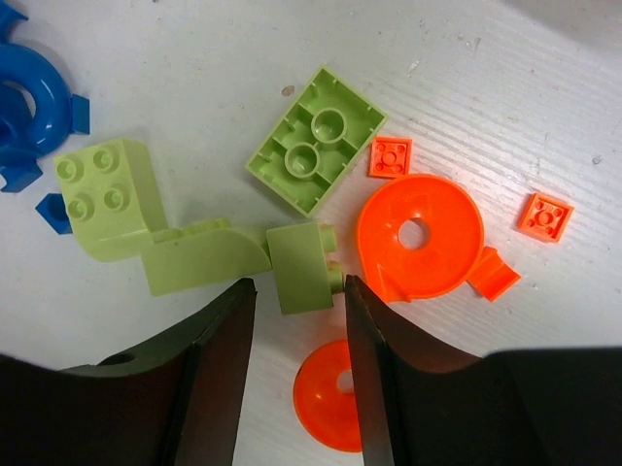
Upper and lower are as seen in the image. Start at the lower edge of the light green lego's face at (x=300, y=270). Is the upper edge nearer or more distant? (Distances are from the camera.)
nearer
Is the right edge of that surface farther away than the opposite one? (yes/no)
no
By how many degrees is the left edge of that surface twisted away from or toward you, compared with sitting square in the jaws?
away by 7°
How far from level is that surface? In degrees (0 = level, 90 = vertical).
3°
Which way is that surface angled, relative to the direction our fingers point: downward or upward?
up
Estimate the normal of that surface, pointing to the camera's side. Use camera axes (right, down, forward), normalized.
(-0.13, 0.12, -0.98)
